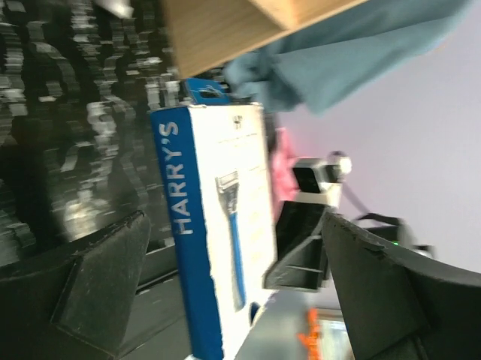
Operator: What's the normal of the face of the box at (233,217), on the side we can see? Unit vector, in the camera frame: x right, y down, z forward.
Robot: (0.88, 0.01, -0.48)
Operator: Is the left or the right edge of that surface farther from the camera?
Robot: right
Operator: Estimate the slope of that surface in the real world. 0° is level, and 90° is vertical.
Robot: 10 degrees
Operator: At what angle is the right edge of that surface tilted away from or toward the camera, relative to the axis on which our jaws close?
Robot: 61 degrees away
